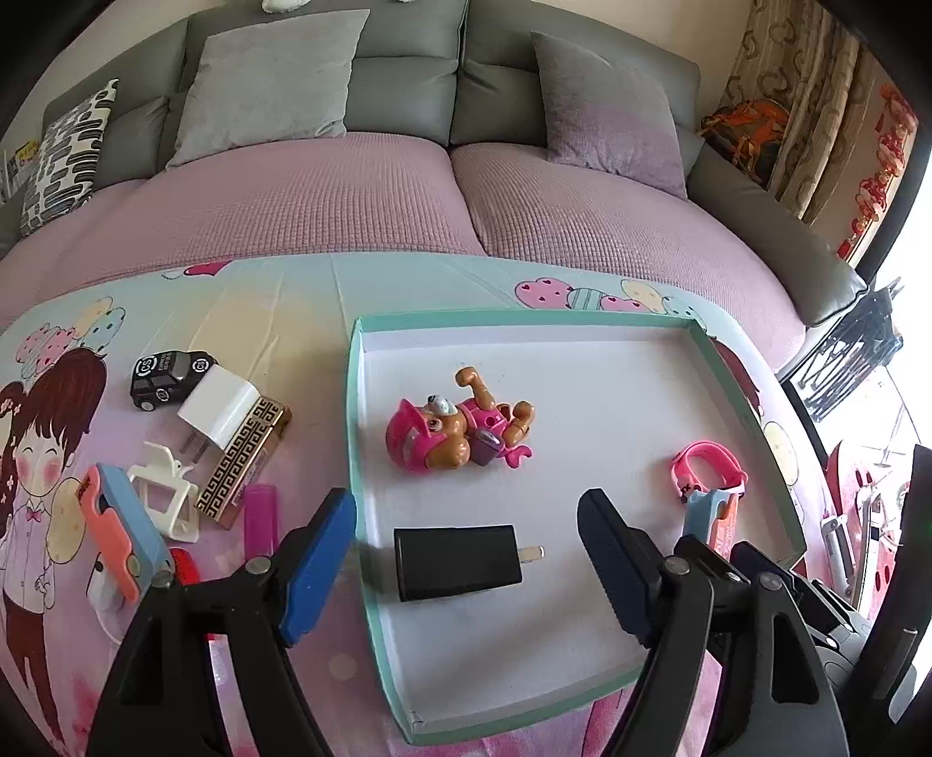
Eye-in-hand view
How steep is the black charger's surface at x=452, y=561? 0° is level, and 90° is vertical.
4 deg
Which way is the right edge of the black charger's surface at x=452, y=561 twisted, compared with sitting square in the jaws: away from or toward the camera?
away
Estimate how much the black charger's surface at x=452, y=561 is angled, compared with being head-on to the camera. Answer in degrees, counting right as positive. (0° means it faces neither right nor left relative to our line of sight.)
11
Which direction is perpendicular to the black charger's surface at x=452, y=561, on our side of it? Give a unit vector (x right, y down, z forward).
x=0.22, y=-0.59, z=-0.78
